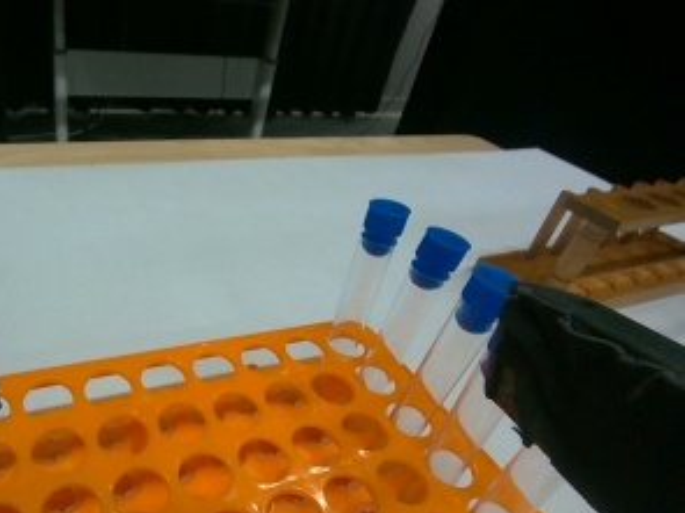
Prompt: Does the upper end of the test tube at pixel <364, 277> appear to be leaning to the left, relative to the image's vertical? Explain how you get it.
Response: Ends: upper <392, 200>; lower <338, 352>
Result: no

